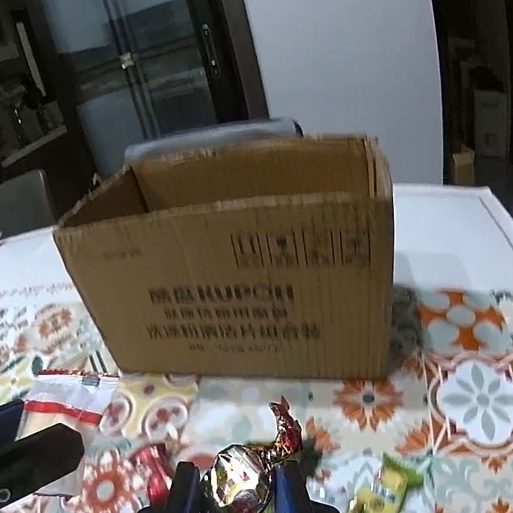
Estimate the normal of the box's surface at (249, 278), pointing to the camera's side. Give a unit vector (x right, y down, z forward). x=-0.19, y=0.54, z=-0.82
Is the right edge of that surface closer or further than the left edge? closer
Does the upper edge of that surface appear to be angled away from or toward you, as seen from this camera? toward
